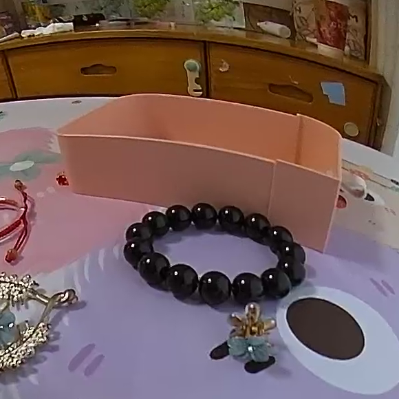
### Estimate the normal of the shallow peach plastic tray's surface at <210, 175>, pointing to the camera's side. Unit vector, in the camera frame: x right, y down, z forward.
x=-0.32, y=0.42, z=-0.85

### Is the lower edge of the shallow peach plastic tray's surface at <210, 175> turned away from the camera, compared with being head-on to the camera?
Yep

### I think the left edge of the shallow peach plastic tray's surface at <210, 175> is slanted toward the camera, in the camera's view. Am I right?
Nope

